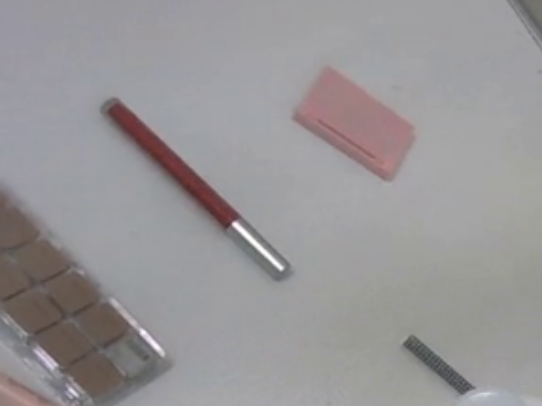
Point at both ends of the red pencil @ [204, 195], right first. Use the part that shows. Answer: [287, 275] and [107, 101]
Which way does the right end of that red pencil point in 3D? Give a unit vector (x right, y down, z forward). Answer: (0.68, 0.70, -0.22)
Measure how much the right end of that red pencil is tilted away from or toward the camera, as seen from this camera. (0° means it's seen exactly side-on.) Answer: 16 degrees toward the camera.
